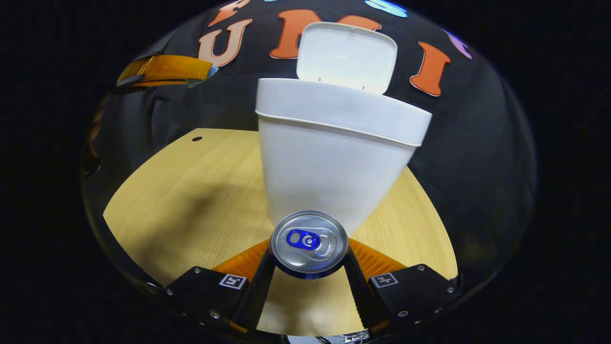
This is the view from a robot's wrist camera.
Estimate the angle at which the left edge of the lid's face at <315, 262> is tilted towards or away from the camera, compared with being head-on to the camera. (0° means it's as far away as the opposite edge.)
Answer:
towards the camera by 4°
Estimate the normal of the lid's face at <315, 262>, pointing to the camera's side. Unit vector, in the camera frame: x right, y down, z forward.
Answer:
(0.02, -0.63, -0.78)
